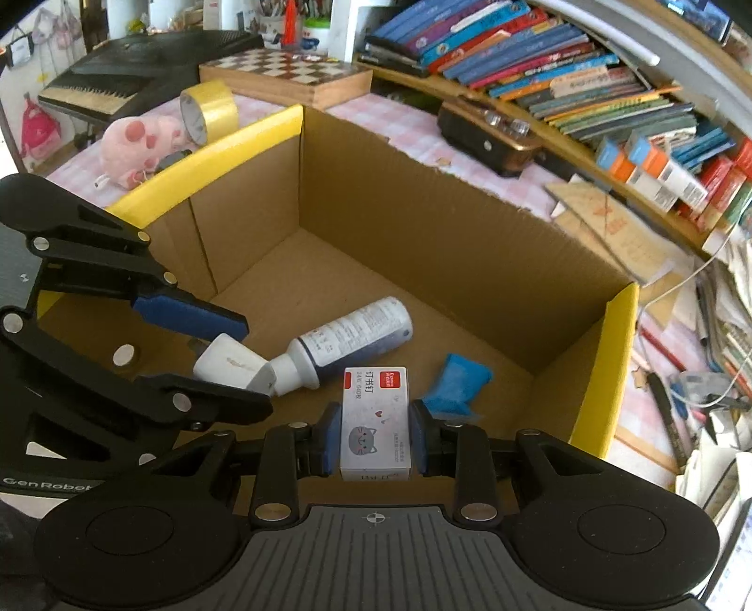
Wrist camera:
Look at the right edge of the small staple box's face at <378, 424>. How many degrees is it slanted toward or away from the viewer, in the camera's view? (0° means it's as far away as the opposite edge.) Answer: 0 degrees
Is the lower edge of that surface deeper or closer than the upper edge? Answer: closer
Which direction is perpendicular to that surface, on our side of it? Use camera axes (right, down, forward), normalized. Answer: (0.00, -0.74, -0.67)
